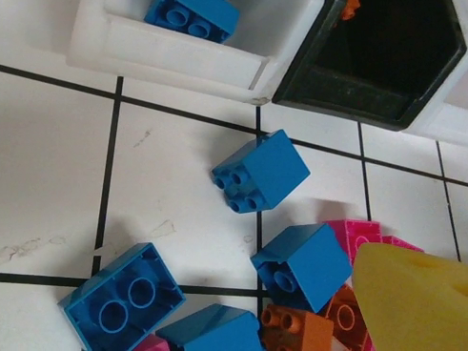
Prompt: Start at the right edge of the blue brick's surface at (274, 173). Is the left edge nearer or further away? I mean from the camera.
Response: Nearer.

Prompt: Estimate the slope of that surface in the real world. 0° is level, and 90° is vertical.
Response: 1°.

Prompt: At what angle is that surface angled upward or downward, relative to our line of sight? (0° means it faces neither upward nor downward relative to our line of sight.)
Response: Upward by 14°.

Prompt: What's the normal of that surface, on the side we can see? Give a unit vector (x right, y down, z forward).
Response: (0.56, -0.18, -0.81)

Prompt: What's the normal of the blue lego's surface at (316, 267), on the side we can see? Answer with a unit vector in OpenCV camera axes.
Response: (0.56, -0.19, -0.80)

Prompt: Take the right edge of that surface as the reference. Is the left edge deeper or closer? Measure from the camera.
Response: Closer.

